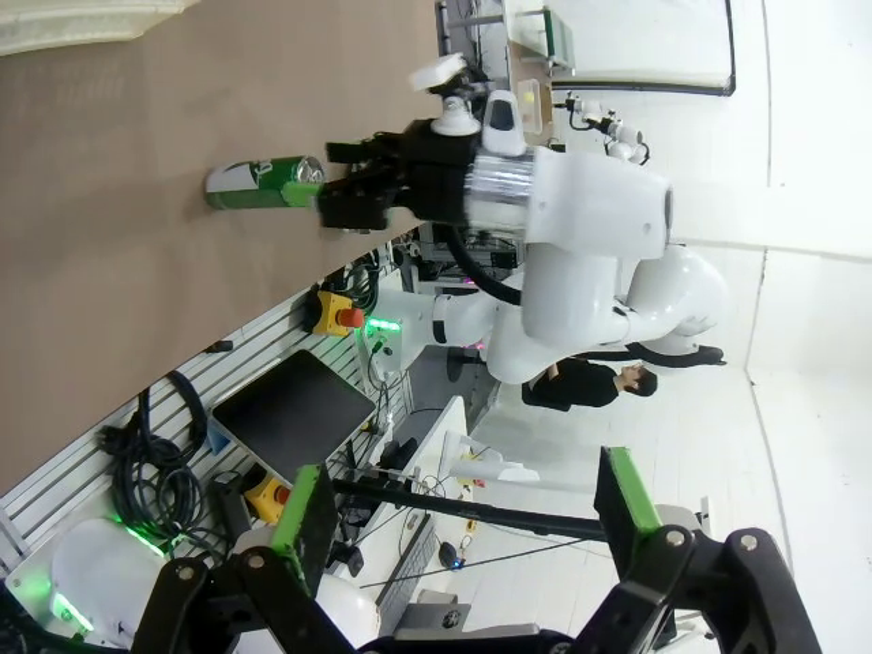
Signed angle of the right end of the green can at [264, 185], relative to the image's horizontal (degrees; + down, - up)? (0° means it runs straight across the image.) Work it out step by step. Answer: Ends: right [324, 180]; left [205, 191]
Result: -5
